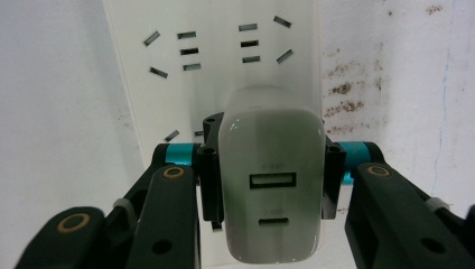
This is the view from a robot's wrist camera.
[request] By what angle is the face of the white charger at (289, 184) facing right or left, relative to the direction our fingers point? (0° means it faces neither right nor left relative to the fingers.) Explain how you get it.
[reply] Normal (right, down, forward): (0.00, 0.28, -0.96)
Fingers: (-0.01, -0.31, 0.95)
Result: 1 degree left
